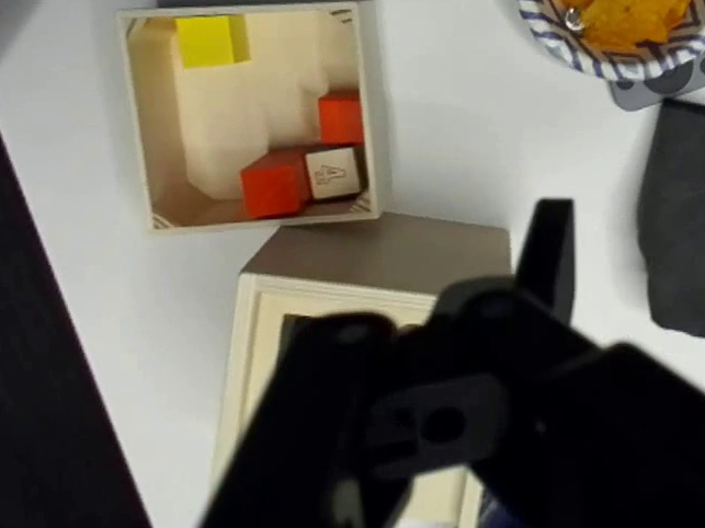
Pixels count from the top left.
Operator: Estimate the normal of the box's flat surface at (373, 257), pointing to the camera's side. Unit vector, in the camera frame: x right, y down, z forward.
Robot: [0.10, -0.93, -0.34]
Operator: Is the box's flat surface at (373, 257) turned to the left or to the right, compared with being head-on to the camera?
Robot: to the right
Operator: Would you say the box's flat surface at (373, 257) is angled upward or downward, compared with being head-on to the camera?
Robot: upward
